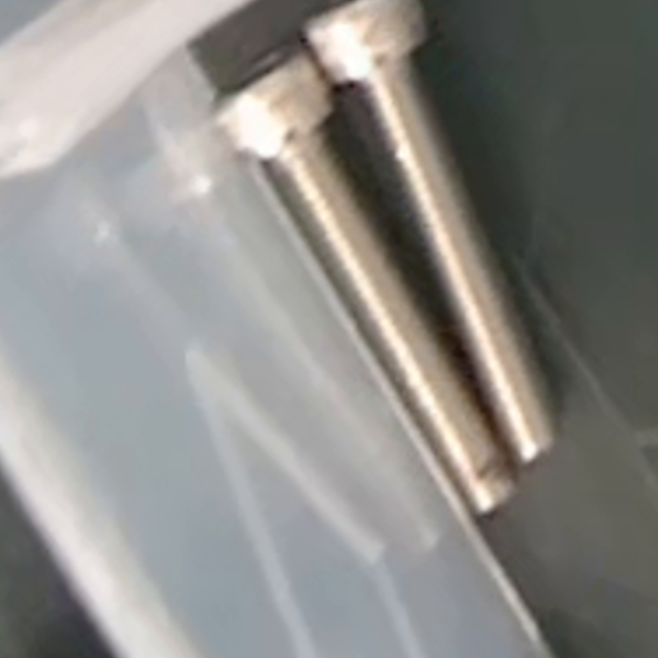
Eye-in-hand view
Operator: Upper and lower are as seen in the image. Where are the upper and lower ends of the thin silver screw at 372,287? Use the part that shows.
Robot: 253,77 and 493,503
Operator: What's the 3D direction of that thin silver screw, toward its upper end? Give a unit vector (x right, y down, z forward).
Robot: x=-0.52, y=-0.81, z=-0.27
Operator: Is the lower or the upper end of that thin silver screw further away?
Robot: the lower end
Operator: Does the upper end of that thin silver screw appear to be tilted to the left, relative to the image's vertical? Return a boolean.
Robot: true
